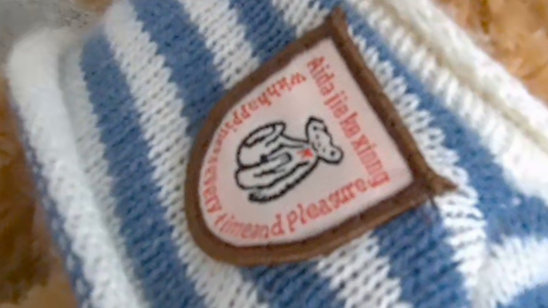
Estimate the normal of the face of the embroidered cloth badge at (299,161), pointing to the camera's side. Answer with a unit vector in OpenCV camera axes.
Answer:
[-0.24, -0.45, -0.86]
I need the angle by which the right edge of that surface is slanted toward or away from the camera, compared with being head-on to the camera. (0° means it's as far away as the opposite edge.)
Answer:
Toward by 13°.
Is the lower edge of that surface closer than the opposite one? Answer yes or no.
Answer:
Yes.
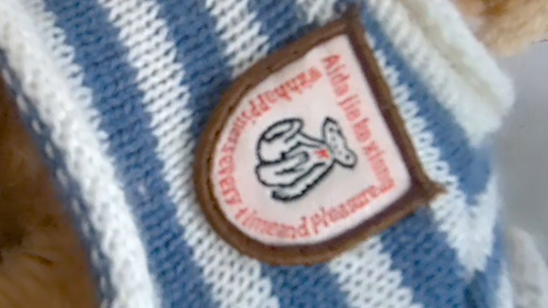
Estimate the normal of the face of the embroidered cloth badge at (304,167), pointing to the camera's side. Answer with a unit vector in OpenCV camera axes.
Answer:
[0.37, 0.01, -0.93]
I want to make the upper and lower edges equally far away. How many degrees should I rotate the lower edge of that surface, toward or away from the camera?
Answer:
Turn it toward the camera by 2°.
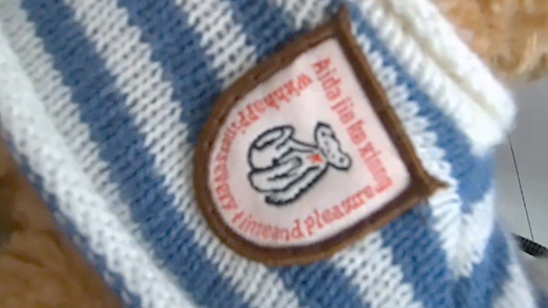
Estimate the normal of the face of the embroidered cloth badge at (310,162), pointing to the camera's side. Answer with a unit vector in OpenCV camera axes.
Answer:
[-0.02, 0.14, -0.99]
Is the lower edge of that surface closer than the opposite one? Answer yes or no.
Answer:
No.
